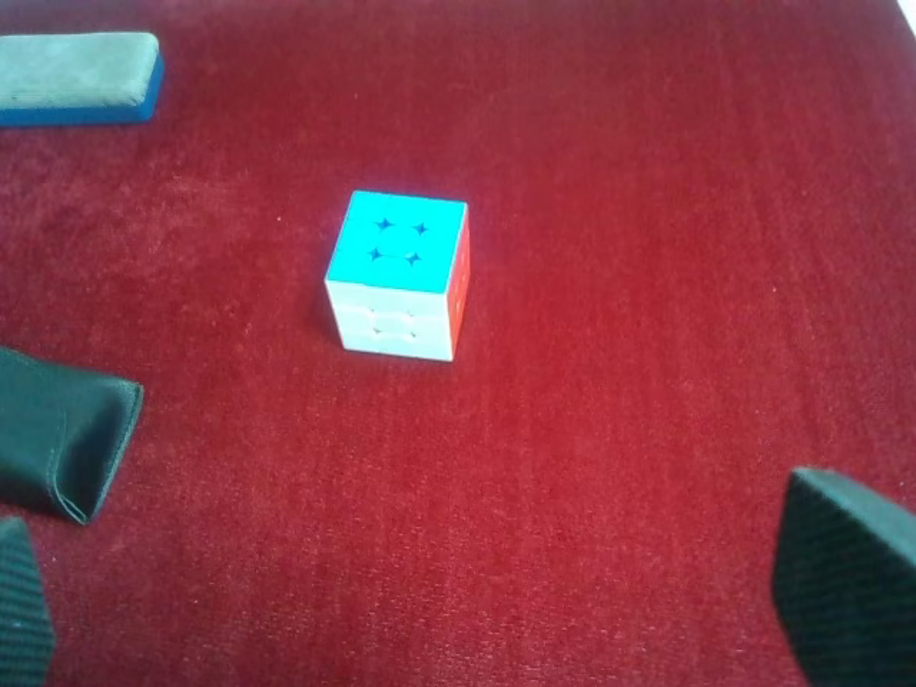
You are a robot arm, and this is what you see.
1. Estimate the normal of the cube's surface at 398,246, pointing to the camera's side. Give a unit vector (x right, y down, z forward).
(-0.05, -0.57, -0.82)
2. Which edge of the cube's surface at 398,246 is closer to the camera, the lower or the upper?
lower
